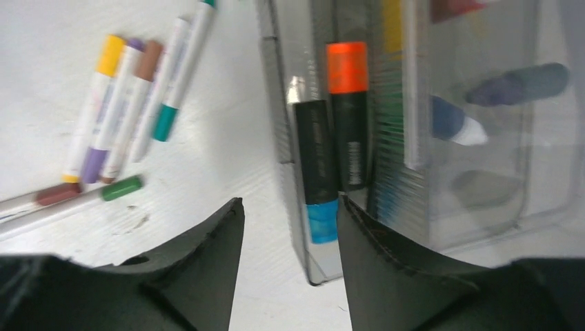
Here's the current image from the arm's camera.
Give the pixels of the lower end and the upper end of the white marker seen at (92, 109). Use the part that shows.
(67, 182) and (116, 36)
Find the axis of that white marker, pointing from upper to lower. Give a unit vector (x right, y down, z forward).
(-0.40, 0.91, 0.12)
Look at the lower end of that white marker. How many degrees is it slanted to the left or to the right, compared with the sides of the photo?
To the left by 19 degrees
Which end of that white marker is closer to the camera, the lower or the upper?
The upper end
